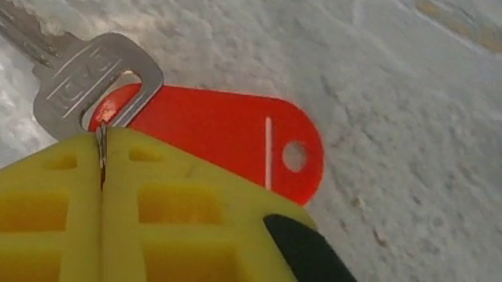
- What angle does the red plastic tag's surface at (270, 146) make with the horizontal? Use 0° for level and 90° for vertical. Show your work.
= Normal (right, down, forward): (0.39, 0.13, -0.91)
Up: (0.02, 0.20, -0.98)
Result: 22 deg
